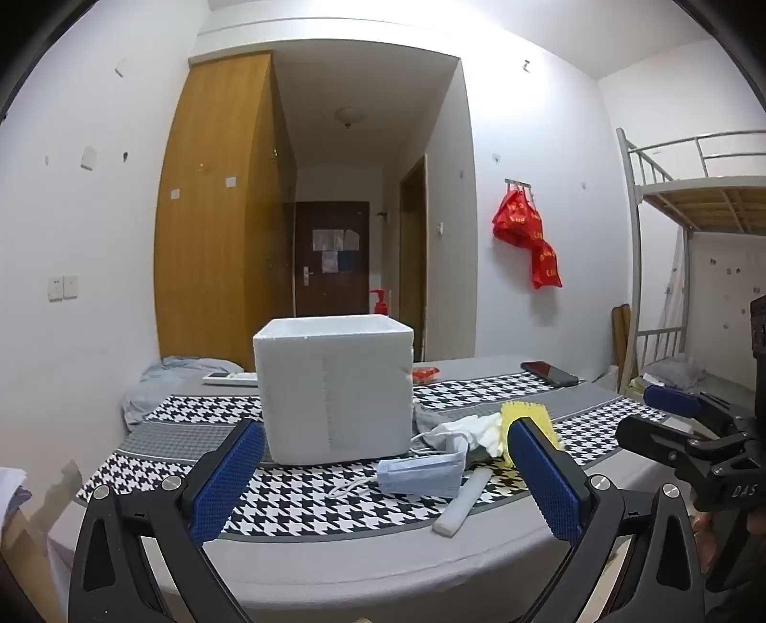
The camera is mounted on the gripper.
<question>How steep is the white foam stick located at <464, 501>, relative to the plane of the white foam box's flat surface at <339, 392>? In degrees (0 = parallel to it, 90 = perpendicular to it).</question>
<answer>40 degrees</answer>
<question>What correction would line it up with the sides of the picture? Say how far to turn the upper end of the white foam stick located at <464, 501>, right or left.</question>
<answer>turn it 34 degrees left</answer>
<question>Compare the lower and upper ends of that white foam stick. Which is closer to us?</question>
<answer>lower</answer>
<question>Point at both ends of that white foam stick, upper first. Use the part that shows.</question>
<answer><486, 466> and <440, 535></answer>
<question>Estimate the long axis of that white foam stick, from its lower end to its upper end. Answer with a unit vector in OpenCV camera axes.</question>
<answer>(0.59, -0.08, 0.81)</answer>
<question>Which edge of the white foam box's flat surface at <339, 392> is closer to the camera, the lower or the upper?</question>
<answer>upper</answer>
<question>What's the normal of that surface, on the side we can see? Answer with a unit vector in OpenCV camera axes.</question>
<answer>(0.25, 0.09, -0.96)</answer>
